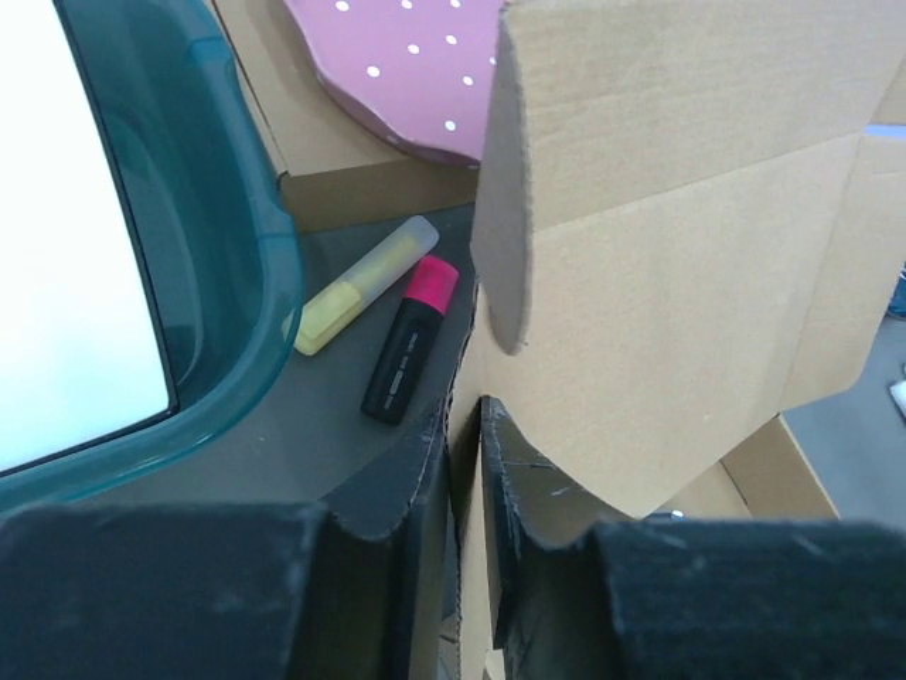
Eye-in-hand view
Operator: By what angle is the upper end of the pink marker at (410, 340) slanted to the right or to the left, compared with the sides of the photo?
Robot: Right by 23°
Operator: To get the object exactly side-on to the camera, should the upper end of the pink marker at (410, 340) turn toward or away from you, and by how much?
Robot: Turn it toward me by 22°
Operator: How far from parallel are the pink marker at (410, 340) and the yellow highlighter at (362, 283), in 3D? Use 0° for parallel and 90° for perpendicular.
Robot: 21°
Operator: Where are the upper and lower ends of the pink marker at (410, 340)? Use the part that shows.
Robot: (443, 261) and (377, 419)
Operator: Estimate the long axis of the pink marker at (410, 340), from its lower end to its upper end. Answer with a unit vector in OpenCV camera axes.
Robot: x=0.33, y=-0.86, z=0.39
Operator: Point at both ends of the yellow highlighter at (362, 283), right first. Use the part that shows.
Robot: (430, 223) and (292, 345)
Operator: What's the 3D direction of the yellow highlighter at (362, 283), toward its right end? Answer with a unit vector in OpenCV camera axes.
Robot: x=0.57, y=-0.63, z=0.53
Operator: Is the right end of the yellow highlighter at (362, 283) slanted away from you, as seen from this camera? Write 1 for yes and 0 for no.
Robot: 1
